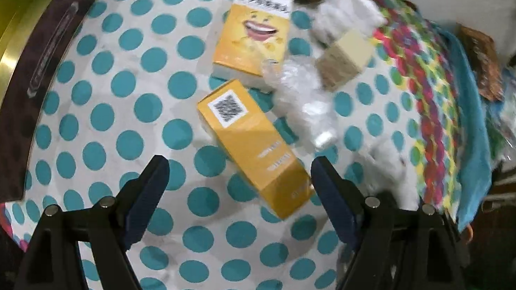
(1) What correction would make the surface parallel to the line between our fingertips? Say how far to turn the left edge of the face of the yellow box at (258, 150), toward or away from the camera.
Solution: Turn it 7 degrees away from the camera
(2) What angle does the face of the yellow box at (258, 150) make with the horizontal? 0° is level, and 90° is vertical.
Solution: 1 degree
